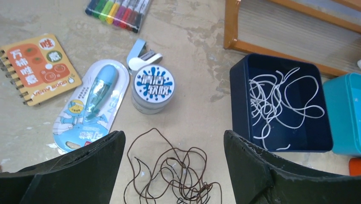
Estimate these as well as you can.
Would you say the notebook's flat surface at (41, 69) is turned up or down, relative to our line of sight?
Up.
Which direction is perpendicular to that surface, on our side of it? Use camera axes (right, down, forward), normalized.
[0.29, -0.28, -0.92]
